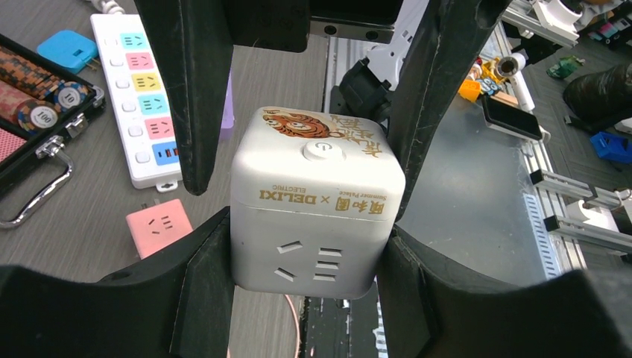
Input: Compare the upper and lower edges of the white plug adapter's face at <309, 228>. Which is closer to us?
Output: Upper.
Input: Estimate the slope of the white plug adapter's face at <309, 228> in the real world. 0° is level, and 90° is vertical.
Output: 59 degrees.
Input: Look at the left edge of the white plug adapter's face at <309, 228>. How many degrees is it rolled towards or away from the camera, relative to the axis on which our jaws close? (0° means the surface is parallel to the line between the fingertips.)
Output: 0 degrees.
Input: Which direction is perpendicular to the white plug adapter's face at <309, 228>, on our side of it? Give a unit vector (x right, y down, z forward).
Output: [0.00, 0.47, -0.88]
